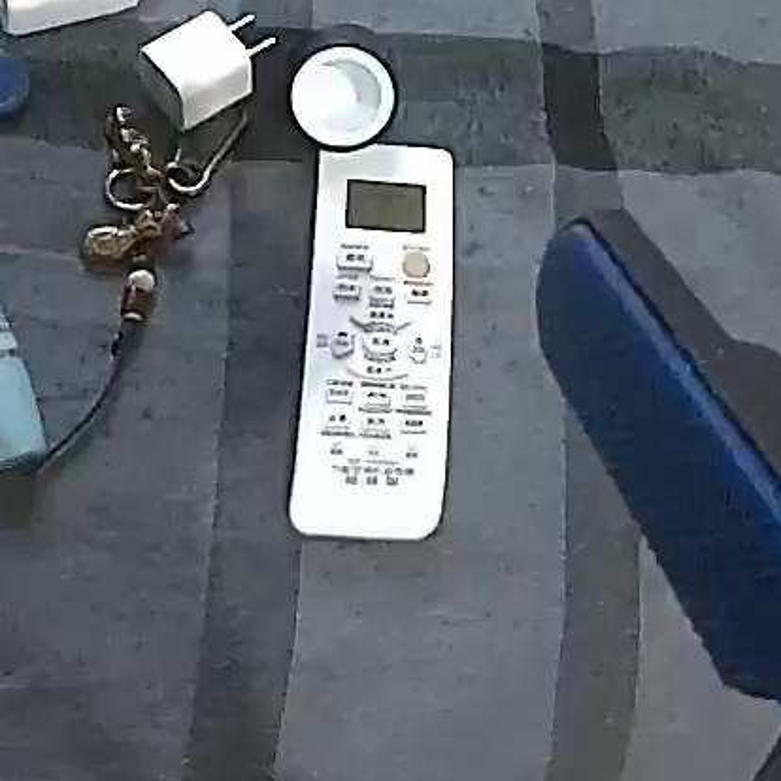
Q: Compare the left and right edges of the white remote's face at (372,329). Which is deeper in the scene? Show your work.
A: Normal (right, down, forward): [0.23, -0.26, -0.94]
Result: right
